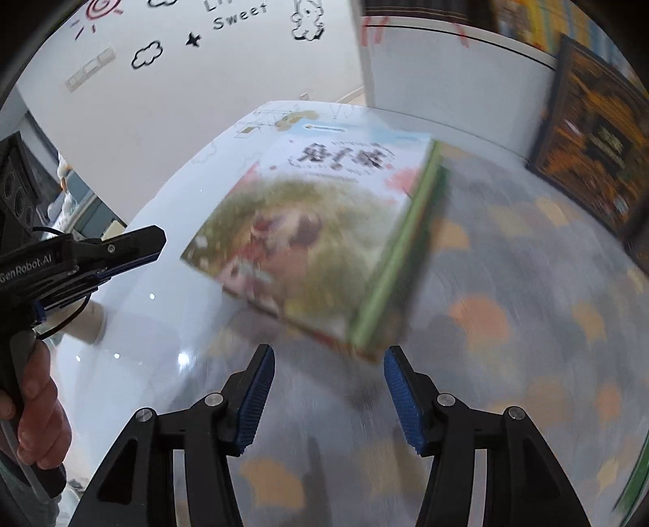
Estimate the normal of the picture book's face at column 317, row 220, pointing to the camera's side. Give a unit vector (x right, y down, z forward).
(-0.17, -0.52, -0.84)
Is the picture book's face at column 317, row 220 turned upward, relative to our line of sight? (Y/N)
Y
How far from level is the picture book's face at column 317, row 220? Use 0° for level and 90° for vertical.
1 degree.
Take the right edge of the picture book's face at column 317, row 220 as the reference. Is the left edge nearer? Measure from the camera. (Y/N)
N
